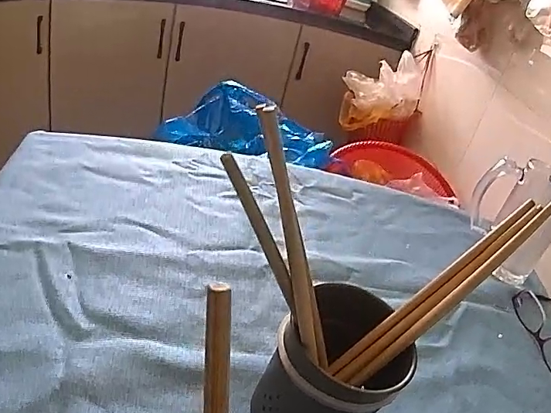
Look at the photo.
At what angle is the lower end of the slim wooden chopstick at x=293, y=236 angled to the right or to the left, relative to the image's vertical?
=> 11° right.
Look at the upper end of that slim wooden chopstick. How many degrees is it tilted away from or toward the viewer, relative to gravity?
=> 6° away.
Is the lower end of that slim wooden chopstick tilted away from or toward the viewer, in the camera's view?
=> Away.
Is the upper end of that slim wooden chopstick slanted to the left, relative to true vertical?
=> Yes.
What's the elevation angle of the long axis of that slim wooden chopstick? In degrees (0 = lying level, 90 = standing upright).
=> 62°.
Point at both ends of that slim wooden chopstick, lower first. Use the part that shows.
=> x=315, y=369 and x=265, y=104
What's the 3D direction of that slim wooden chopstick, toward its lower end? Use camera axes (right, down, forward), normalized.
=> [0.18, 0.92, 0.35]
